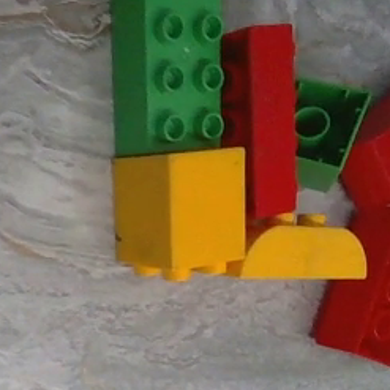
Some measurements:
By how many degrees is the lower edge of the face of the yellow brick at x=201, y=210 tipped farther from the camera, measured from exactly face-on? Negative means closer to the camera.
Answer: 4
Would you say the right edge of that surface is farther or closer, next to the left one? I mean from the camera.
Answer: farther
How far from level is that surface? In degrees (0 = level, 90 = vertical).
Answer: 3 deg
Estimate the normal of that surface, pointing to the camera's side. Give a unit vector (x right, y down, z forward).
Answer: [0.63, 0.03, -0.78]
